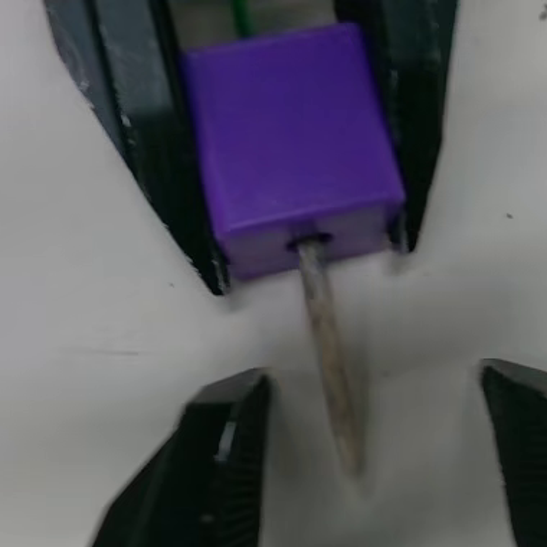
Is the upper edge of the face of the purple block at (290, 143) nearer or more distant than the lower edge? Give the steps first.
Normal (right, down, forward): x=-0.01, y=-0.20, z=-0.98
Result: More distant

